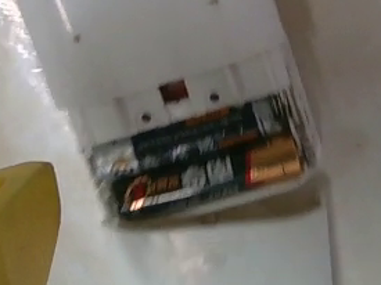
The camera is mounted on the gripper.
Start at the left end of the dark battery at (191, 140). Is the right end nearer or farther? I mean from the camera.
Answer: Nearer.
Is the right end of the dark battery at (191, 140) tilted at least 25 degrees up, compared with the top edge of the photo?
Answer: No.
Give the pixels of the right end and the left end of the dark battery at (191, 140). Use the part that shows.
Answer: (285, 113) and (92, 168)
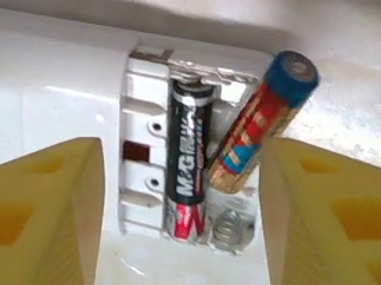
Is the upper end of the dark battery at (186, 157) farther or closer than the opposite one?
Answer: Closer.
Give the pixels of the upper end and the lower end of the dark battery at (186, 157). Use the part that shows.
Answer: (191, 80) and (181, 241)
